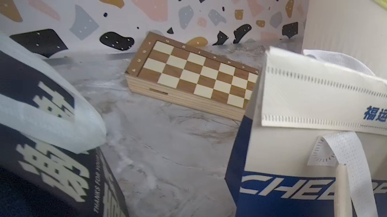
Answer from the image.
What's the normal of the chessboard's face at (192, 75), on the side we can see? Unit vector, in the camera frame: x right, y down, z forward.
x=-0.01, y=-0.74, z=-0.68
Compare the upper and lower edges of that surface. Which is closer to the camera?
The lower edge
